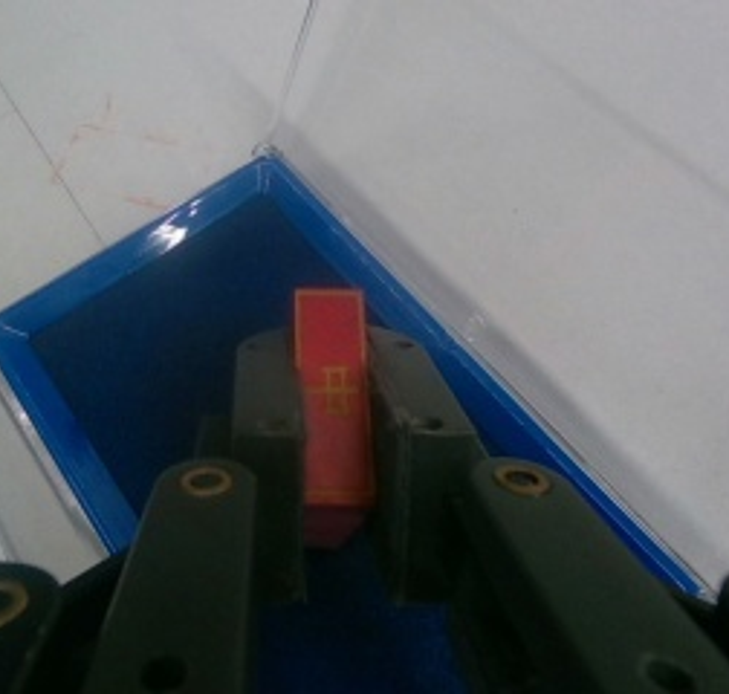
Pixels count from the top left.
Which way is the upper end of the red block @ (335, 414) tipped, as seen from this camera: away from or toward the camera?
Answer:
away from the camera
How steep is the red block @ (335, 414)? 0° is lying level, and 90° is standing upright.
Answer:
1°
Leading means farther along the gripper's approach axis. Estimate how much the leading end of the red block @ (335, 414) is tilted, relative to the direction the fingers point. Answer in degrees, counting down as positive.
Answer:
-45
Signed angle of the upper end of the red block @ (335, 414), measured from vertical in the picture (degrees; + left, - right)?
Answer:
2
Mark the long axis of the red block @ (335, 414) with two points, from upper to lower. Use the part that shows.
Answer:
(330, 289) and (341, 545)
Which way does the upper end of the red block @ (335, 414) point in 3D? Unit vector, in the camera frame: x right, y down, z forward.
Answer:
[-0.06, -0.89, 0.44]
